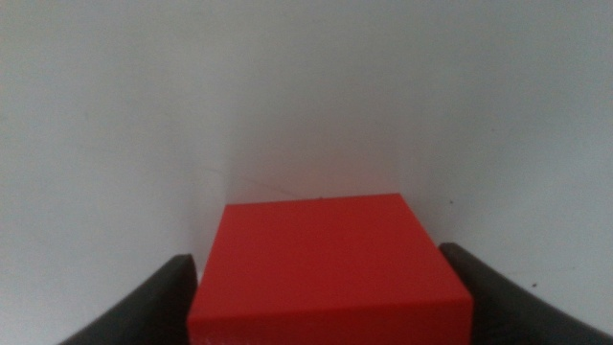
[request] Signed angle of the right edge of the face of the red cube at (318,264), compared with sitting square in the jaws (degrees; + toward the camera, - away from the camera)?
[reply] -2
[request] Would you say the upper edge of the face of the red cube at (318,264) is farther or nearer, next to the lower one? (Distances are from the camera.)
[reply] farther
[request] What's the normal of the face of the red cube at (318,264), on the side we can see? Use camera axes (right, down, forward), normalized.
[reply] x=0.00, y=-0.94, z=-0.35
